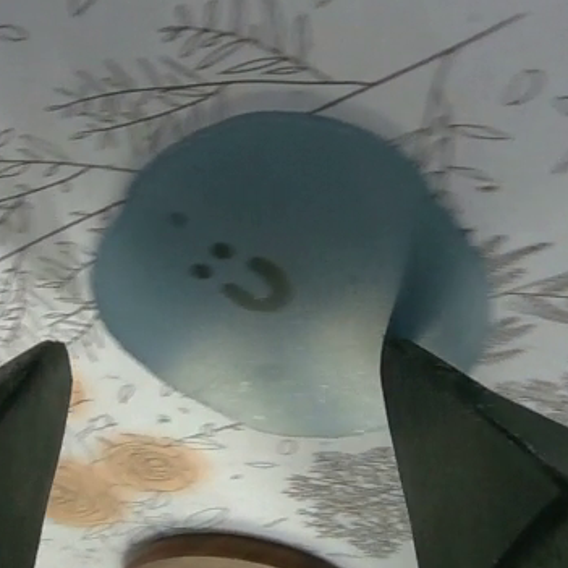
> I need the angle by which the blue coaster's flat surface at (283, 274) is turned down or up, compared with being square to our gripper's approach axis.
8° up
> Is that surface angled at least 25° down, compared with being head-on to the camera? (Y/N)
Y
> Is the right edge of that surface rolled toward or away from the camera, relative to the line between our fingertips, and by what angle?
10° toward the camera
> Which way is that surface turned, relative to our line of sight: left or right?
Left
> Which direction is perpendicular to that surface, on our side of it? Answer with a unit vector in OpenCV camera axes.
(-0.12, 0.69, -0.72)
